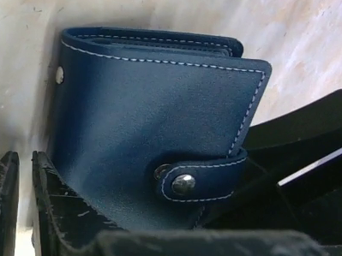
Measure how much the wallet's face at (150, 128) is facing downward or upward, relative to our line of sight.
31 deg downward
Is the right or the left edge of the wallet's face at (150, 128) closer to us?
the left edge
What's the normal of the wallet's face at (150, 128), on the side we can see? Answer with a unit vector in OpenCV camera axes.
(0.38, 0.48, -0.79)
